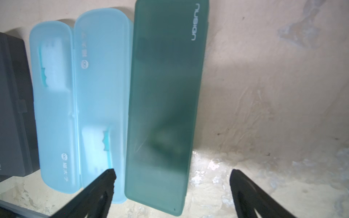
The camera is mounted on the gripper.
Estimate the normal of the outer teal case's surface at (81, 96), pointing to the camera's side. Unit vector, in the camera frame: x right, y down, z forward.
x=-0.20, y=0.12, z=-0.97

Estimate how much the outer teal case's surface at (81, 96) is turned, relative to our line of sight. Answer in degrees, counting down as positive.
5

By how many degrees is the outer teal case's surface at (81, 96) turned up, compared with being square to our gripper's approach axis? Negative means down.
19

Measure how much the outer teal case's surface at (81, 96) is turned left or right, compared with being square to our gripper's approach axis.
13° left

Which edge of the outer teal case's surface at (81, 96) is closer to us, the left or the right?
right

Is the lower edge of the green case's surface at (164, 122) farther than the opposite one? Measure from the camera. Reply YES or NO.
YES

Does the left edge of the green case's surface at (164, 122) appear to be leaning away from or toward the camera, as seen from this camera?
away

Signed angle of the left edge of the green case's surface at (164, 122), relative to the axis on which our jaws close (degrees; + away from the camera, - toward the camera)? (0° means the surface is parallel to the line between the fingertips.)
15

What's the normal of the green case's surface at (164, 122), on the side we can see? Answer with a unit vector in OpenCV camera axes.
x=-0.25, y=0.09, z=-0.97

